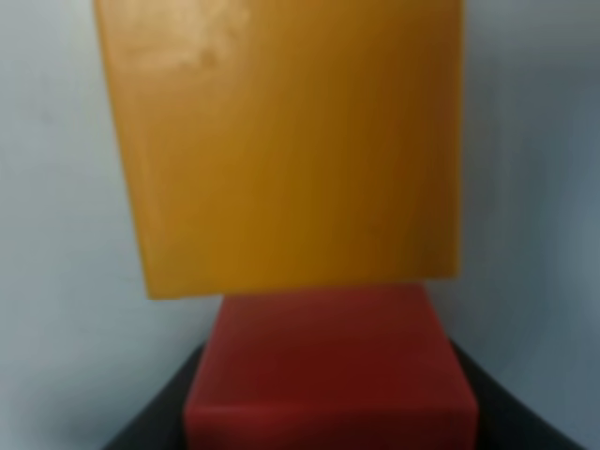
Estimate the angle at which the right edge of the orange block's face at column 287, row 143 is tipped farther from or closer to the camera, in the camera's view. 1° farther
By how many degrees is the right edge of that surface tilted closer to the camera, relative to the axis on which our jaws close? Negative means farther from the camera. -2
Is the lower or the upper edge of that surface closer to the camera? upper
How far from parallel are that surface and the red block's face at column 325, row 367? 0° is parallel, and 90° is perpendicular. 78°
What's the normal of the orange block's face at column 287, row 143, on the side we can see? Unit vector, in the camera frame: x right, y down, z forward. x=0.03, y=0.31, z=-0.95
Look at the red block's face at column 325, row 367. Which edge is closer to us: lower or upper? lower
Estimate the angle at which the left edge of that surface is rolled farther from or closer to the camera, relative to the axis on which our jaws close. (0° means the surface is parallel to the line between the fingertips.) 1° farther
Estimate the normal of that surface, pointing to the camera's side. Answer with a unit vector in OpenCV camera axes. x=-0.02, y=-0.86, z=-0.50
